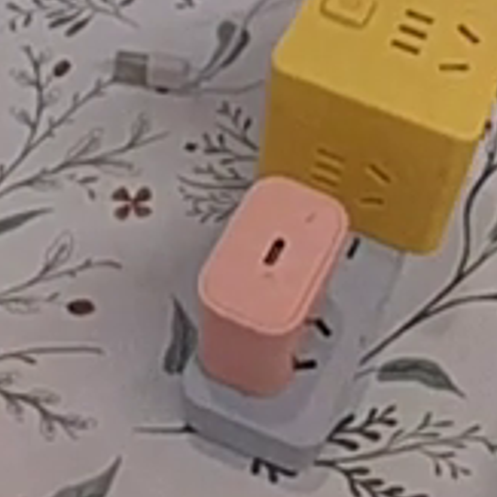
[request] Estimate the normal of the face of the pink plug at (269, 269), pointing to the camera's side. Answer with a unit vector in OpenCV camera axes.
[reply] [0.10, -0.44, -0.89]
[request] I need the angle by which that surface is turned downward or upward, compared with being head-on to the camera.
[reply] 25 degrees up
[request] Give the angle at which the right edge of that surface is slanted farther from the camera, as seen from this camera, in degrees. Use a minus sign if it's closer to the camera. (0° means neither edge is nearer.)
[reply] 8
